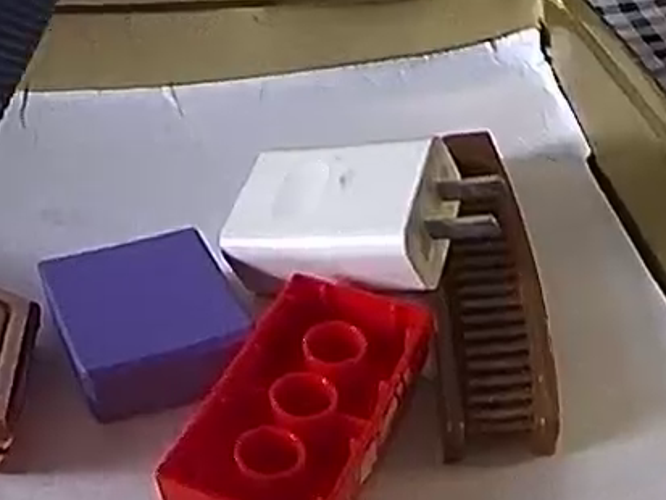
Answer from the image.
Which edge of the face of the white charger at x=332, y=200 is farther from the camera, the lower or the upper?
the upper edge
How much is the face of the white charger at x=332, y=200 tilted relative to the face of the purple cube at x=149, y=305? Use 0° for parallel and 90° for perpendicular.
20 degrees
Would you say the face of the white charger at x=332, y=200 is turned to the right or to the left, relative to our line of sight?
to the left
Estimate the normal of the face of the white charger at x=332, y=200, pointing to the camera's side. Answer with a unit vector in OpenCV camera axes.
x=-0.36, y=-0.64, z=-0.68
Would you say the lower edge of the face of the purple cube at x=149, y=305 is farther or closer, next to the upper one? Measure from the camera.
closer
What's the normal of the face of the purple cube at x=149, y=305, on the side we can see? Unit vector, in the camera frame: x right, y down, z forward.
x=-0.02, y=-0.68, z=-0.73
